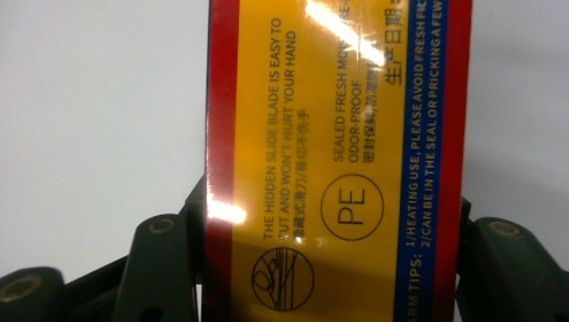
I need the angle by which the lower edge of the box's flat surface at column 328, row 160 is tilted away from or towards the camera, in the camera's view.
3° away
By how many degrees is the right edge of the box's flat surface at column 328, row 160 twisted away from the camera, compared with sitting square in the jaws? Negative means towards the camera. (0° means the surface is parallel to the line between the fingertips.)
-3
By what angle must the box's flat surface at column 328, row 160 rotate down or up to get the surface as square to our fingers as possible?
turn it 15° down
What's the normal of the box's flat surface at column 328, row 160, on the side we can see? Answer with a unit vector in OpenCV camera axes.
(-0.05, 0.05, -1.00)
